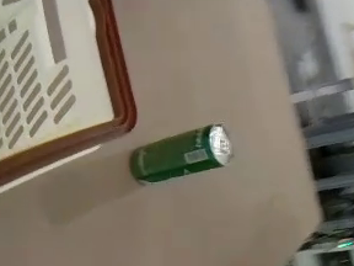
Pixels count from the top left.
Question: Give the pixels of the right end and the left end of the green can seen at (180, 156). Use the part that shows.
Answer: (230, 143) and (131, 170)

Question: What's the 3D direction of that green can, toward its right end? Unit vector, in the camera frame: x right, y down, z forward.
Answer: [0.78, -0.23, -0.58]

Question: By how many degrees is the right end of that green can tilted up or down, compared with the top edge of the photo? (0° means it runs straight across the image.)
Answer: 15 degrees up.

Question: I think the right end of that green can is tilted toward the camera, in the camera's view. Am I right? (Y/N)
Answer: Y

